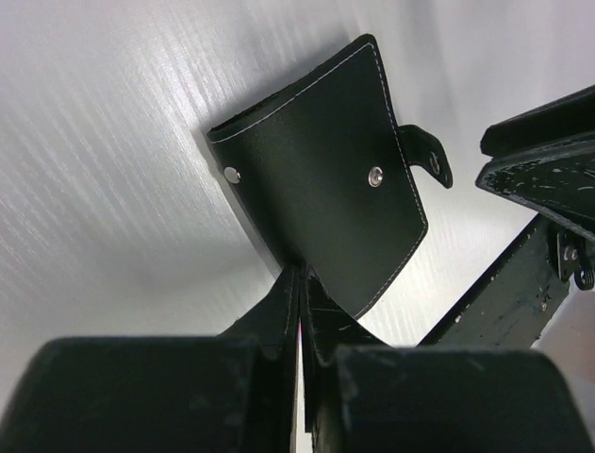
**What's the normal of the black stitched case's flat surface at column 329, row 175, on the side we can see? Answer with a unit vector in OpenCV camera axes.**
x=0.56, y=0.24, z=-0.79

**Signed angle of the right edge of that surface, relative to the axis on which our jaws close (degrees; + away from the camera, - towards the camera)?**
35

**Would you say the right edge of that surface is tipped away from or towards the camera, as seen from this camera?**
away

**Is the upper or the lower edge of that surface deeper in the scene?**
lower

